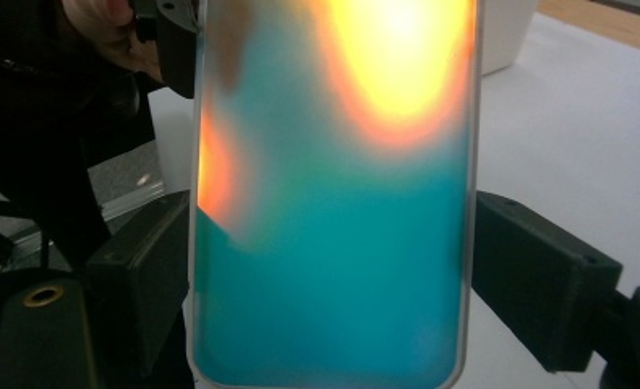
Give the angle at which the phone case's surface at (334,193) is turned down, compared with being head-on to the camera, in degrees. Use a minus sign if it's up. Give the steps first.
Normal (right, down, forward): x=0.04, y=-0.04, z=-1.00
Result: -2
